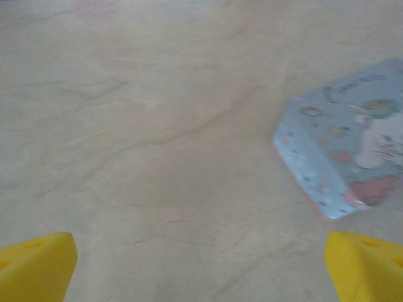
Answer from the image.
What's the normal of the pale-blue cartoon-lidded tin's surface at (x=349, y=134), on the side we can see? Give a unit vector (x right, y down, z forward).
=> (0.01, -0.47, -0.88)
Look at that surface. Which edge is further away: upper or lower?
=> Upper.
